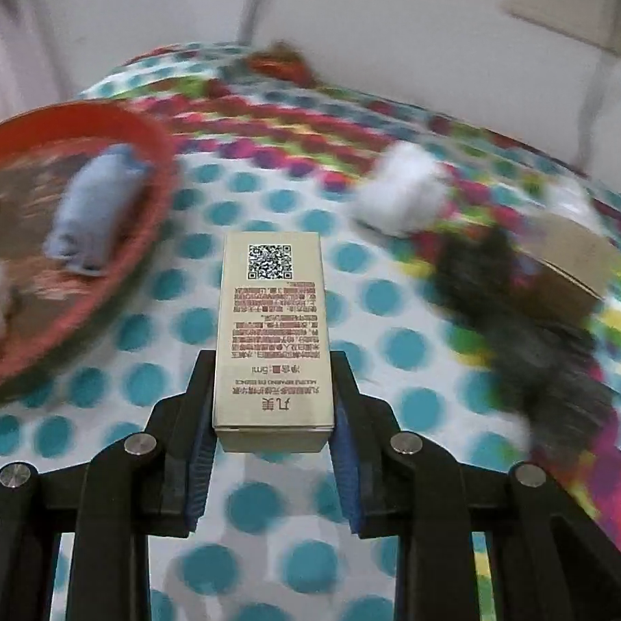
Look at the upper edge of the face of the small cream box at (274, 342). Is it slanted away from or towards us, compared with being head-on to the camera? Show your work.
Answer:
Normal (right, down, forward): x=0.08, y=-0.50, z=-0.86
Result: Away from us
